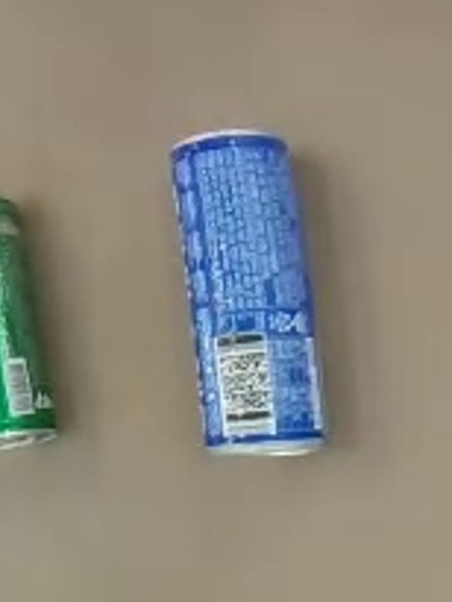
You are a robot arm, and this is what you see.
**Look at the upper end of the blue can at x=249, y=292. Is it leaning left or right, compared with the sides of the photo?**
Left.

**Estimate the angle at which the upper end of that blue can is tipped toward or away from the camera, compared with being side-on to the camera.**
9 degrees away.

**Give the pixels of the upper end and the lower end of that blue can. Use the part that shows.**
x=223, y=131 and x=269, y=455

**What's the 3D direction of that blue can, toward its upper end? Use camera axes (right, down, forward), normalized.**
x=-0.12, y=-0.98, z=0.15

